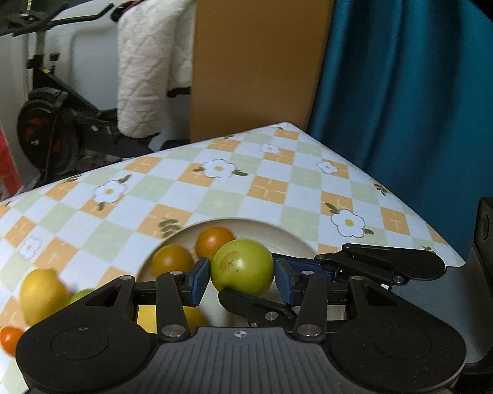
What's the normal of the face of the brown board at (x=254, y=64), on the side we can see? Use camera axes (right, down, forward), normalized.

(0.06, 0.67, -0.74)

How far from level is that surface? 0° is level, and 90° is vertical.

89°.

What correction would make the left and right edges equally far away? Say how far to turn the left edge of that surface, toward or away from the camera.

Turn it 5° away from the camera.

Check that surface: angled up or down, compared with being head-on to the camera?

Down.

